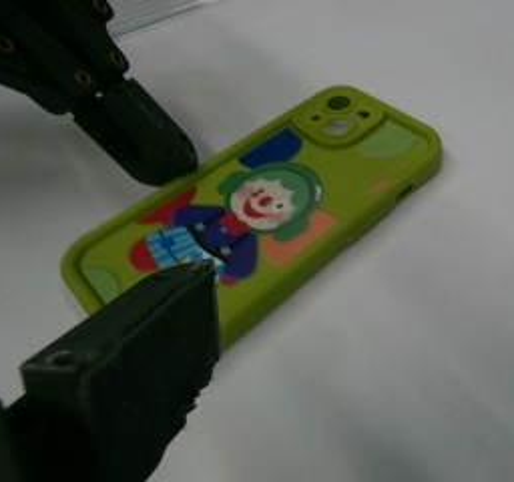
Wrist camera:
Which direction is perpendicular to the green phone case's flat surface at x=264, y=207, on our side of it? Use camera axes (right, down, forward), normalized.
(-0.26, -0.60, -0.76)
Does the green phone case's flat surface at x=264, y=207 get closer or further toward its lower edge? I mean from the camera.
Closer.
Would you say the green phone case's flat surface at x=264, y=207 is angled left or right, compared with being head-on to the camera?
Left.
